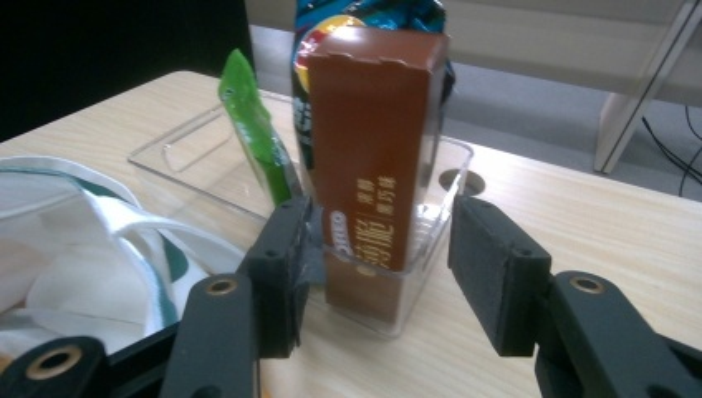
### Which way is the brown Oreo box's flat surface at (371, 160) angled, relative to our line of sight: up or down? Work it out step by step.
Normal (right, down, forward): (-0.33, 0.61, -0.72)
Result: down

